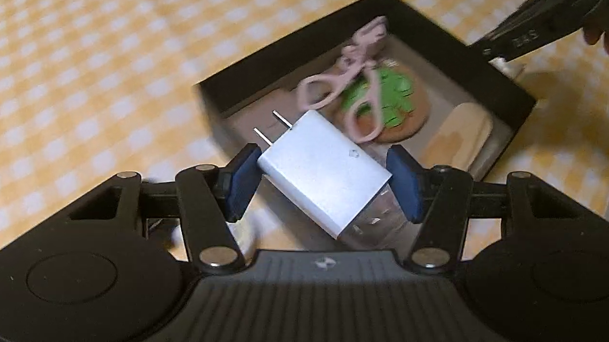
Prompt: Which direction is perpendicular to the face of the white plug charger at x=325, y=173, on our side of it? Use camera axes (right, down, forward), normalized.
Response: (-0.08, -0.28, -0.96)

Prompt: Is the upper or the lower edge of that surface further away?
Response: The upper edge.

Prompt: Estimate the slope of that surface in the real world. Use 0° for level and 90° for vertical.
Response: 11 deg.

